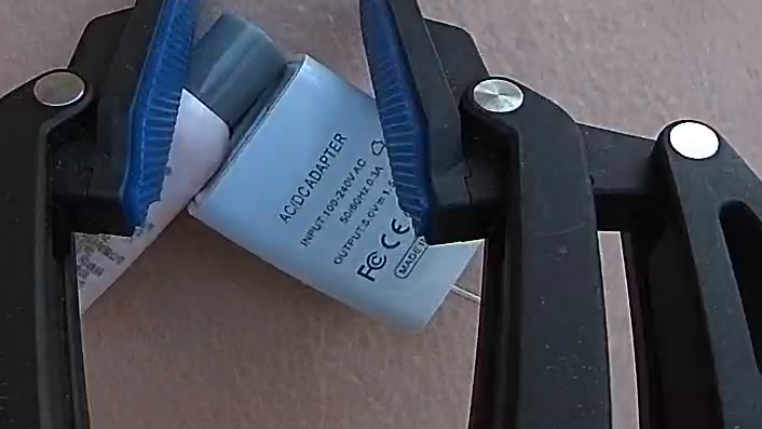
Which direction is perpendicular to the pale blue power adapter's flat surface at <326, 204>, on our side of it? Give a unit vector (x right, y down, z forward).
x=0.34, y=0.20, z=-0.92
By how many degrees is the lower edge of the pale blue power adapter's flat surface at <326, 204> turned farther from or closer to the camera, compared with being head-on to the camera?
12° farther
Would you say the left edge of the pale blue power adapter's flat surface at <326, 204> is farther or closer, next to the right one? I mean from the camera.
closer
